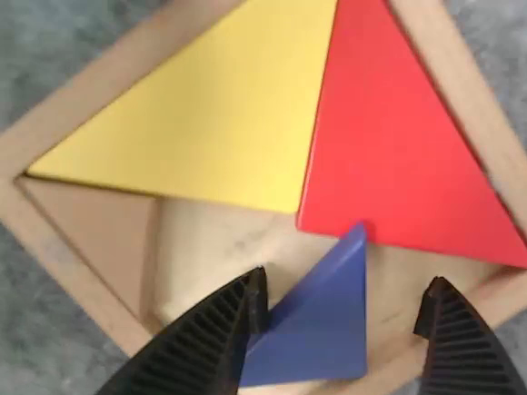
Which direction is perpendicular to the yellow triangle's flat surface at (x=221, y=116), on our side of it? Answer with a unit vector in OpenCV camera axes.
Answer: (-0.01, 0.17, -0.99)
